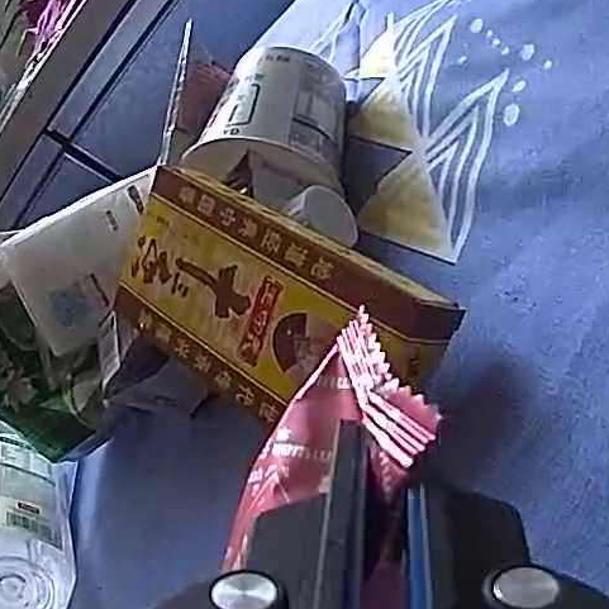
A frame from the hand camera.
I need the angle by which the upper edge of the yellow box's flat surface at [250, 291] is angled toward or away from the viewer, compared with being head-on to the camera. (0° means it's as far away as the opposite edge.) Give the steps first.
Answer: Normal (right, down, forward): (-0.62, -0.04, -0.78)
Result: away from the viewer by 4°
